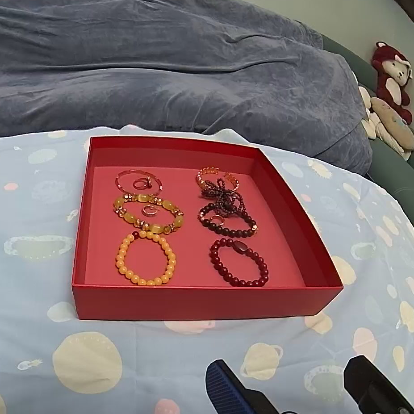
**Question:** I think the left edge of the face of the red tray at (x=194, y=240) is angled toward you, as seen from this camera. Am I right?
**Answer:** yes

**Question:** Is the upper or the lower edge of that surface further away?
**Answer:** upper

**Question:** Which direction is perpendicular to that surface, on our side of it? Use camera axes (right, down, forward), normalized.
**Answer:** (0.24, -0.77, -0.59)

